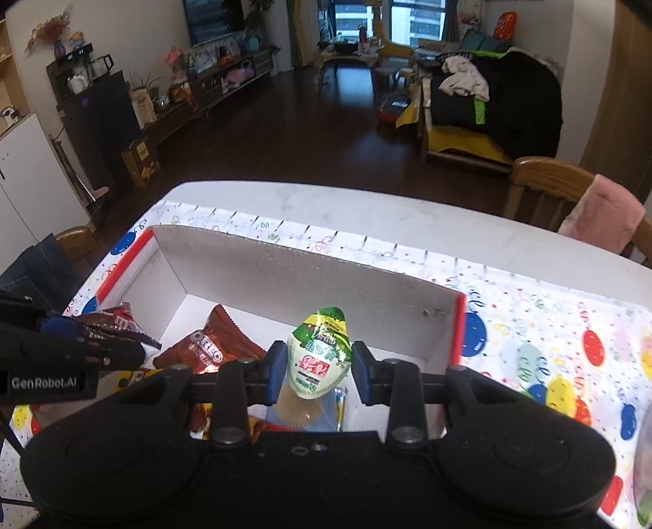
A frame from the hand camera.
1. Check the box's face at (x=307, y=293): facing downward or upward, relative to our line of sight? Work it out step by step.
Normal (right, down, forward): [-0.33, 0.67, -0.66]
Result: Downward.
